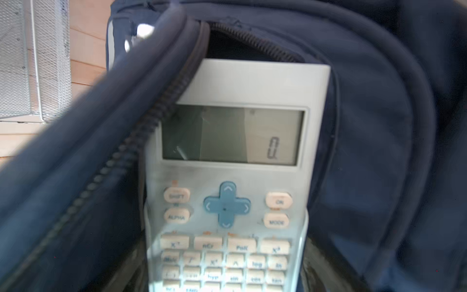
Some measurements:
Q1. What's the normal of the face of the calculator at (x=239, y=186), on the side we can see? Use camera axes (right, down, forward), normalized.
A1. (0.05, 0.19, -0.98)

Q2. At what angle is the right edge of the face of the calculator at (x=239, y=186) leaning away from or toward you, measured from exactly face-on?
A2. Away by 5 degrees

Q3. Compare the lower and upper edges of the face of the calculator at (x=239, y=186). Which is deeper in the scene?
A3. Lower

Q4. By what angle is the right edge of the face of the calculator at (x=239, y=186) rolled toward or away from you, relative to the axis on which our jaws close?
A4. Toward by 1 degree

